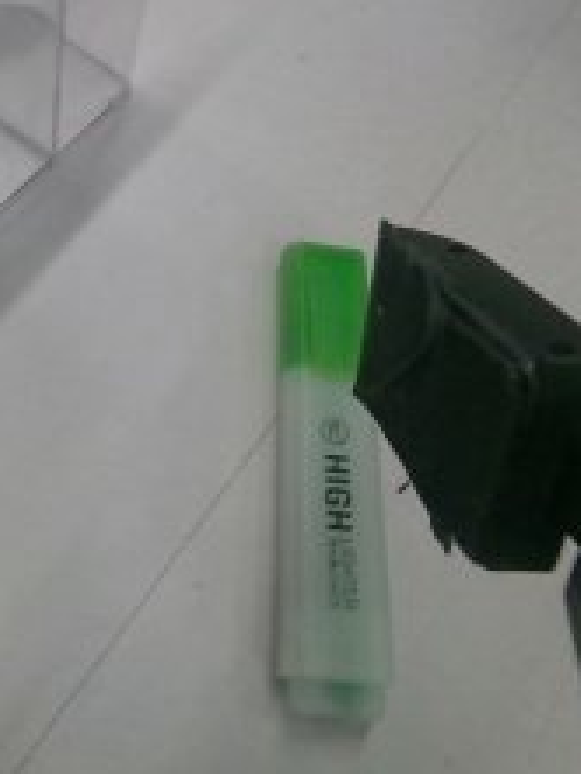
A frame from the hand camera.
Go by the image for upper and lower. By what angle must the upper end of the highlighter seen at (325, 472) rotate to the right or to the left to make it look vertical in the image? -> Turn it 2° to the right
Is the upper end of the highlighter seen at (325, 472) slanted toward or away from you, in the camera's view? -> Away from me
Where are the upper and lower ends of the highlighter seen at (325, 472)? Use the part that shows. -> (316, 241) and (334, 725)
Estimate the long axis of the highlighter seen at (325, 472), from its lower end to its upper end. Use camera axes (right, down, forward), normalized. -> (-0.01, -0.91, 0.41)
